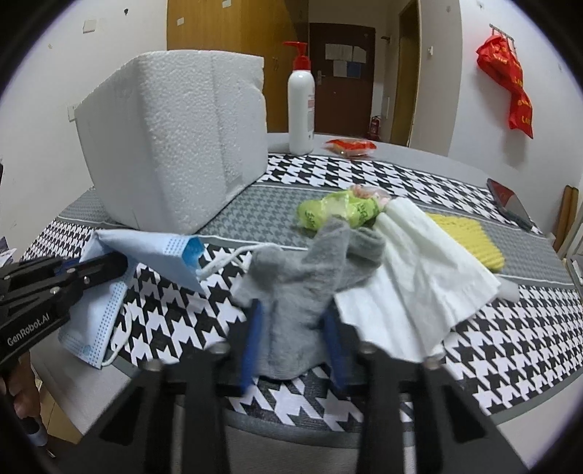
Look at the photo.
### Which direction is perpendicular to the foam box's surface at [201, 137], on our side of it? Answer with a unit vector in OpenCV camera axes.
x=0.93, y=0.22, z=-0.29

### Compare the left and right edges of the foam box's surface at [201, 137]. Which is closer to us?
The left edge

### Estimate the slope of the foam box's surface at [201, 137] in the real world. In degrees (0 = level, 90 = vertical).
90 degrees

